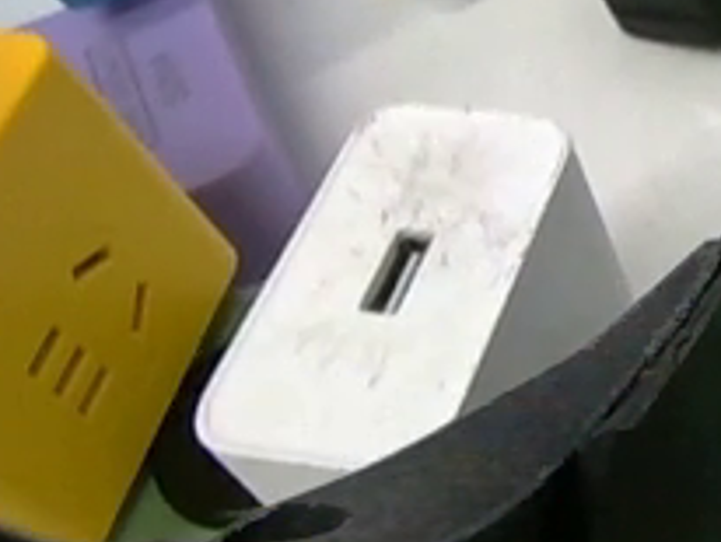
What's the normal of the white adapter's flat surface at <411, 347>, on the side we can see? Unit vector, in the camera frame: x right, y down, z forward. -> [-0.34, -0.56, -0.76]
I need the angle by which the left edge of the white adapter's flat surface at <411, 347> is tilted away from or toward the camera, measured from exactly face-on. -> 22° away
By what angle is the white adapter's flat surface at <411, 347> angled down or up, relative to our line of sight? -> 33° up
